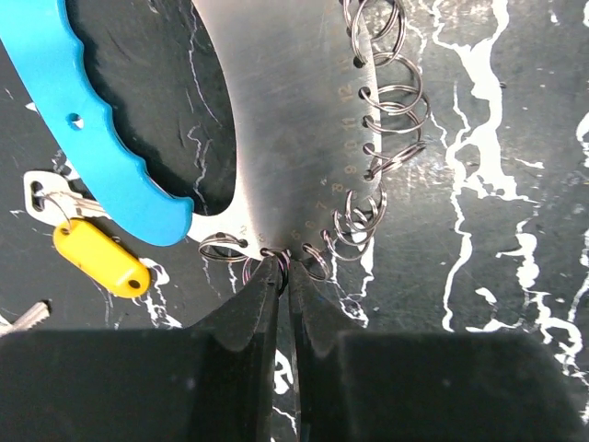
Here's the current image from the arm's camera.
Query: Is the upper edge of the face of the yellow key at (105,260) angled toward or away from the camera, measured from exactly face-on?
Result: Toward
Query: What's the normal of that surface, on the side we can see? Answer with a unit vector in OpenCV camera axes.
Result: (0.11, 0.37, -0.92)
